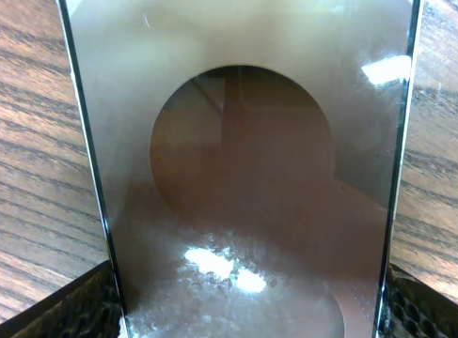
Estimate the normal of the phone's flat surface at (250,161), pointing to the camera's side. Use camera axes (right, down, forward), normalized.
x=-0.12, y=0.33, z=-0.94
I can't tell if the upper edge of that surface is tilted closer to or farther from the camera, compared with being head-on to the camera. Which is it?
Closer to the camera.
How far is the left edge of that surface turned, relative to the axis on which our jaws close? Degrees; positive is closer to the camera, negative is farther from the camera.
-2
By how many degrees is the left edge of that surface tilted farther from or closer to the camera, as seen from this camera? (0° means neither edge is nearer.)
Farther from the camera by 3°.
